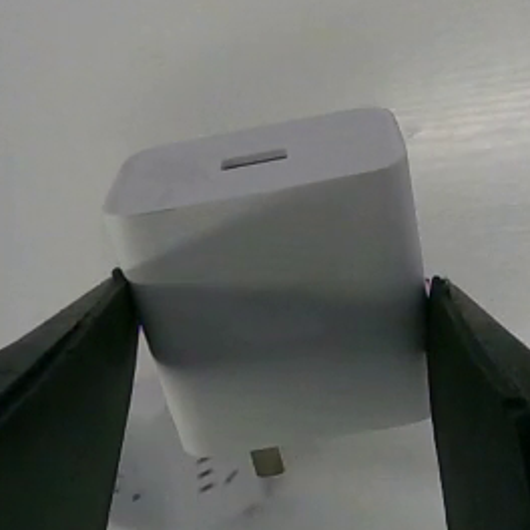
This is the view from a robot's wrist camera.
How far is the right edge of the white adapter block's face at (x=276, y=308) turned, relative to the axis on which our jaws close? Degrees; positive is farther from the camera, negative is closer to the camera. 0
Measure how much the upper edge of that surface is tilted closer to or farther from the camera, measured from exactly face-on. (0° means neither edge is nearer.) Closer to the camera by 34°.
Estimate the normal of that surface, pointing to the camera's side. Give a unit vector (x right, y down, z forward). x=-0.07, y=0.51, z=-0.86
